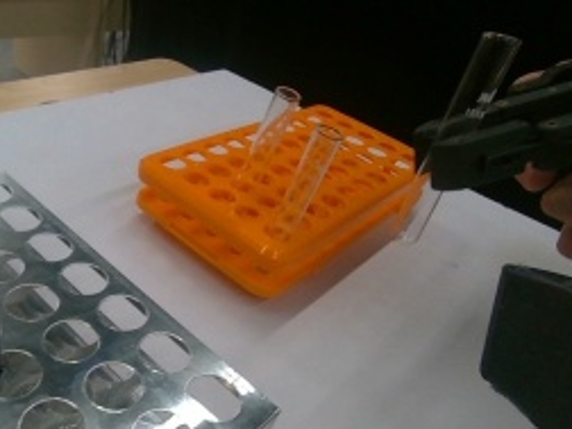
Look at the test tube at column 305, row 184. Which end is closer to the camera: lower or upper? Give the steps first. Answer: Ends: upper column 333, row 127; lower column 278, row 238
Axis, lower to upper (right, down, forward): [0.37, -0.76, -0.53]
Result: Upper
